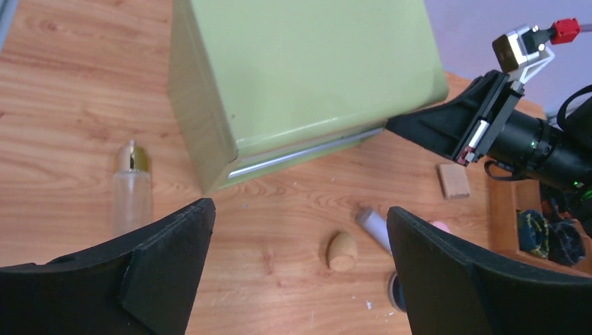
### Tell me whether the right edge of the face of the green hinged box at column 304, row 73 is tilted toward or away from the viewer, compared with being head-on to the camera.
Away

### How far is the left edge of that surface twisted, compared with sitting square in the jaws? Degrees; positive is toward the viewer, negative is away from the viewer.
29

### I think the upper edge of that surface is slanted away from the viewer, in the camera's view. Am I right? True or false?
True

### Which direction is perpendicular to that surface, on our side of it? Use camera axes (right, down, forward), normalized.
(0.46, -0.12, -0.88)

